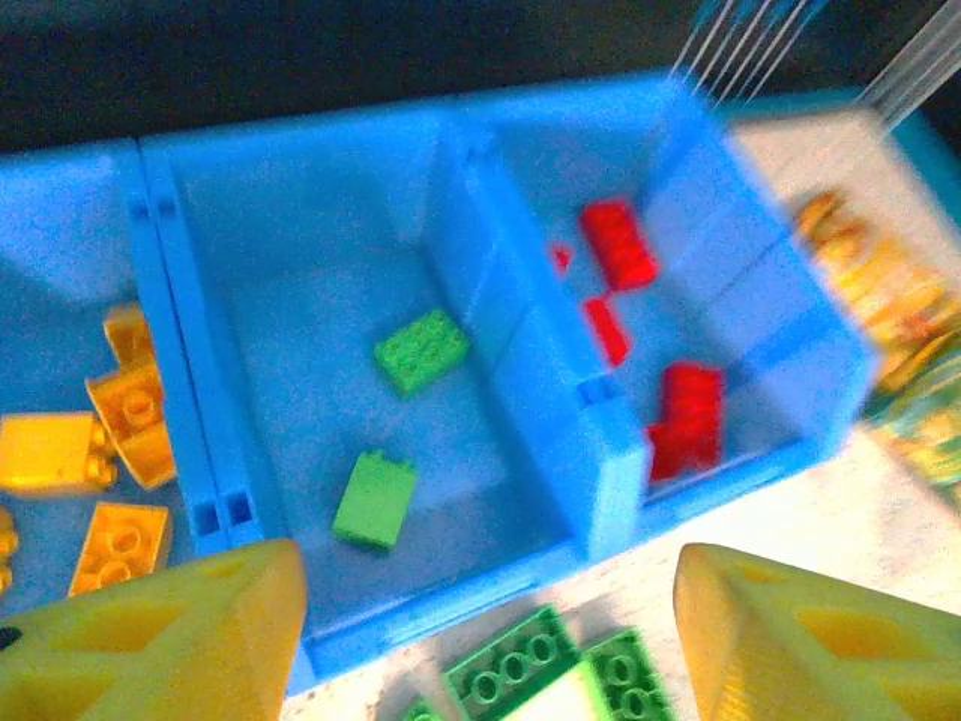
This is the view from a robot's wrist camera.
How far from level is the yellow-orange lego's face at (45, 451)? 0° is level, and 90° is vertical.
2°

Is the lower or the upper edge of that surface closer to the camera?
The lower edge

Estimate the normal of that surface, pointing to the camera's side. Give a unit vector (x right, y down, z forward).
[0.19, -0.39, -0.90]

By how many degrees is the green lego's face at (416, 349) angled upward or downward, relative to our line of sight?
28° upward

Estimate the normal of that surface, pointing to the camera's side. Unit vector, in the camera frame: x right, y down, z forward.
[0.18, -0.45, -0.87]

